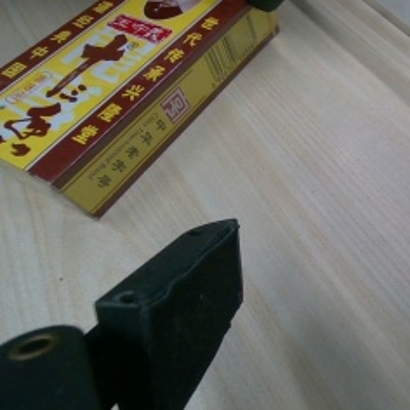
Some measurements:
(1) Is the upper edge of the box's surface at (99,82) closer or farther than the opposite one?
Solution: Farther
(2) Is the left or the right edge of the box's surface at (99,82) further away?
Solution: The left edge
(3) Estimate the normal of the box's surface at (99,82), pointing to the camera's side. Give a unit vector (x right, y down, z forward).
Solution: x=-0.34, y=-0.49, z=-0.81
